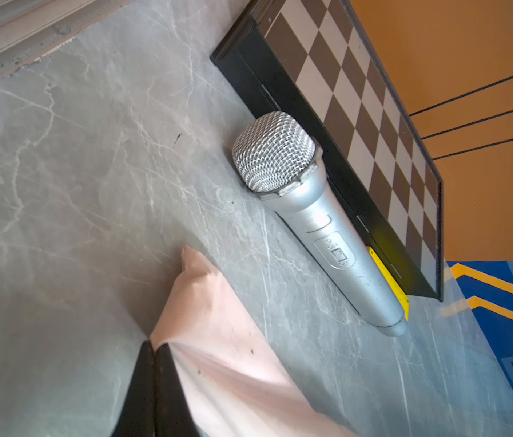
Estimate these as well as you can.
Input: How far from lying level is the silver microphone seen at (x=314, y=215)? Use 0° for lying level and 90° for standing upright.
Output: 4°
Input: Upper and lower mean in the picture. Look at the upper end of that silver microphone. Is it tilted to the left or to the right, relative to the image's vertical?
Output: to the left
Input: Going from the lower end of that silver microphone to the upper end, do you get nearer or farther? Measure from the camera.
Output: nearer
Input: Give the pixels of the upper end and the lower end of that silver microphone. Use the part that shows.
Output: (x=251, y=124) and (x=397, y=336)
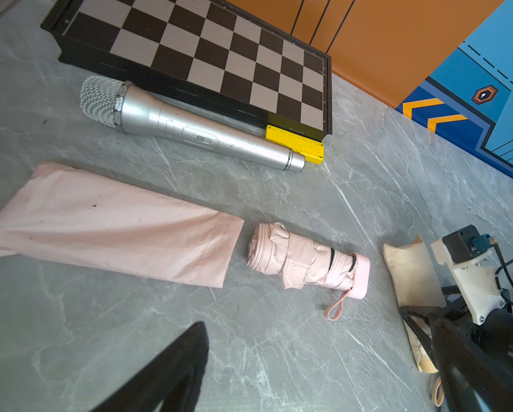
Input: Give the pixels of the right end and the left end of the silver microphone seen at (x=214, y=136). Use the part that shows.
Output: (x=304, y=165) and (x=80, y=94)
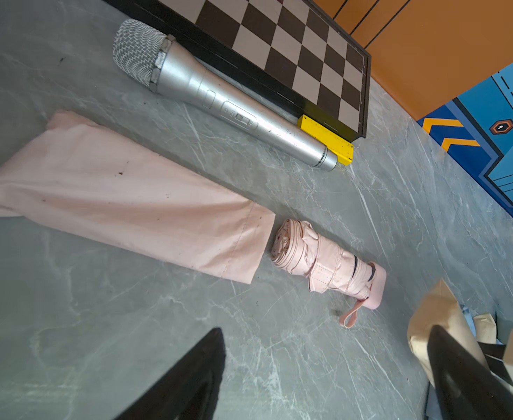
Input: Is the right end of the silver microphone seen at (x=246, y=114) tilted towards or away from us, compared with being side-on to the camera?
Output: away from us
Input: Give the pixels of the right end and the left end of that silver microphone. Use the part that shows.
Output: (x=335, y=165) and (x=115, y=37)
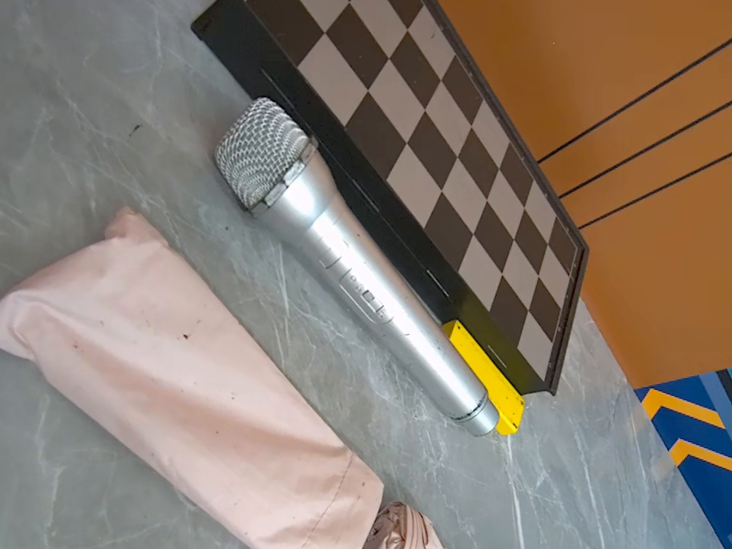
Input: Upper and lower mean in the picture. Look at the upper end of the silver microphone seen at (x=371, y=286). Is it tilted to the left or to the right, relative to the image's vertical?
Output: to the left
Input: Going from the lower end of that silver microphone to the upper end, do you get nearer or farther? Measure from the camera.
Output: nearer
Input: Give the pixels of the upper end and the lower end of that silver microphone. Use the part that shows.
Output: (x=235, y=121) and (x=491, y=431)
